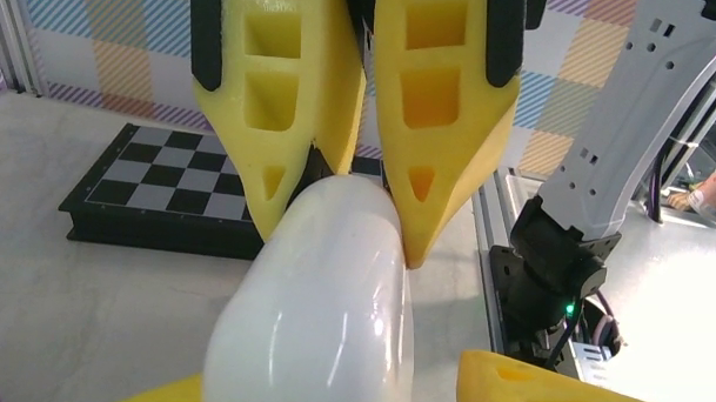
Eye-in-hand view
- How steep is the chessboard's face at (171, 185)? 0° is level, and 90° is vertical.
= 0 deg.
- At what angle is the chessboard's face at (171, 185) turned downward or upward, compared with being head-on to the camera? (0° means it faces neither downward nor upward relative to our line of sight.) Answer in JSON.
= {"direction": "up", "degrees": 53}
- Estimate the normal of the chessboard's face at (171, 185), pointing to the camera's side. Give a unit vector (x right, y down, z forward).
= (0.16, -0.78, -0.60)
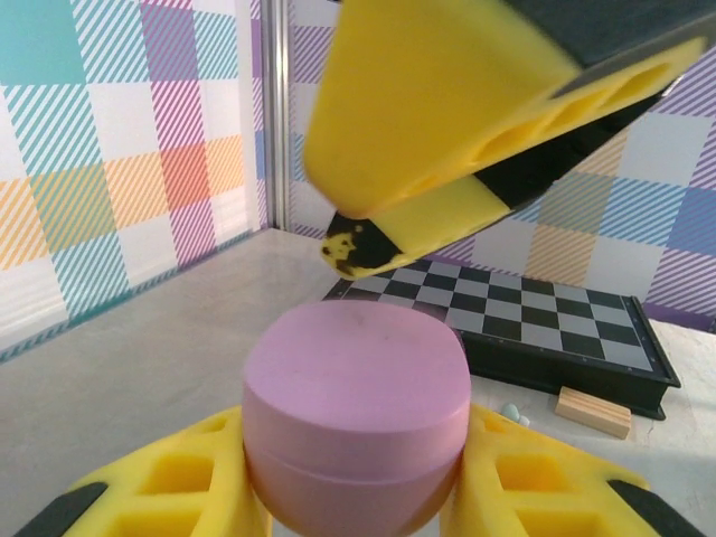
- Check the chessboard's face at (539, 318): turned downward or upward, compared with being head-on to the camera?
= Up.
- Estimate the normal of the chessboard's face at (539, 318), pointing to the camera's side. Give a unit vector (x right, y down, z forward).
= (0.06, -0.90, -0.43)
